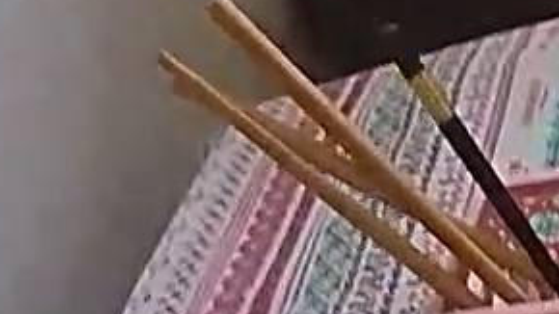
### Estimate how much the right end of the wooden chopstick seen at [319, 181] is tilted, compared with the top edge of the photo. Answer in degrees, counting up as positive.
-39

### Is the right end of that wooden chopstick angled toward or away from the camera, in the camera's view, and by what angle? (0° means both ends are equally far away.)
away by 5°

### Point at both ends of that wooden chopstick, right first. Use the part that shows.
[479, 307] and [162, 53]

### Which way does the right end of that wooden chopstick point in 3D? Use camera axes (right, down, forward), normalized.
x=0.78, y=0.62, z=0.04

